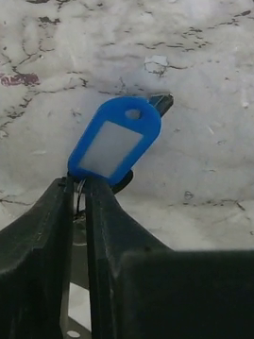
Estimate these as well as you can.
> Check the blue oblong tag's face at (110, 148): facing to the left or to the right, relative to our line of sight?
Left.
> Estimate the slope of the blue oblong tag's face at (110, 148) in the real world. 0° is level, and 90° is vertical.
6 degrees.
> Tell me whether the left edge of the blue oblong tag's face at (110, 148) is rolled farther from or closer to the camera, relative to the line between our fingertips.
Farther.
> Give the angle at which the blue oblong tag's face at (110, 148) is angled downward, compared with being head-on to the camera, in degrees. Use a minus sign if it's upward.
38
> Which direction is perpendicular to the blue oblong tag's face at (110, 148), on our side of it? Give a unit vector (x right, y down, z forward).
[-0.13, 0.65, -0.75]
